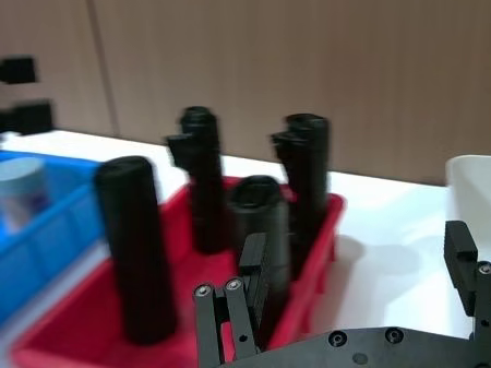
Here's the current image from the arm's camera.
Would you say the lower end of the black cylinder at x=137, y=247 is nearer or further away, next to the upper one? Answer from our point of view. further away
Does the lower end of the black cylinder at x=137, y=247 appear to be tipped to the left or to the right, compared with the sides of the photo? right
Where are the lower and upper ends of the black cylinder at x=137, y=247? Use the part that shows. x=157, y=342 and x=119, y=158
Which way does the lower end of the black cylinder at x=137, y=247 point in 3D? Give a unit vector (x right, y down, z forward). (0.09, 0.86, 0.50)
